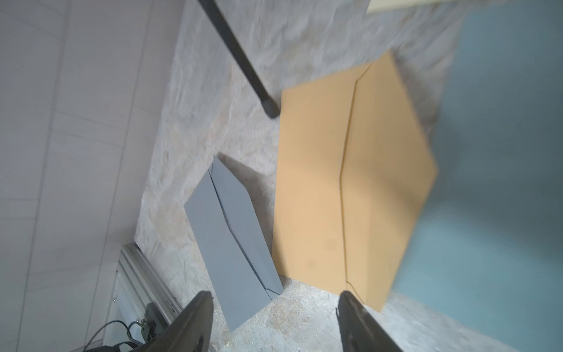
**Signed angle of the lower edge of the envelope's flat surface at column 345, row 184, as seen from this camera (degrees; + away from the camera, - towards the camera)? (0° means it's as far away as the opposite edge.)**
-5

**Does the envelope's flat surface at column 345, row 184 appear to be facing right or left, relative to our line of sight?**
left

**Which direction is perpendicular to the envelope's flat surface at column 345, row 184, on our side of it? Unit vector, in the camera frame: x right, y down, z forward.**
(-0.55, -0.12, -0.82)

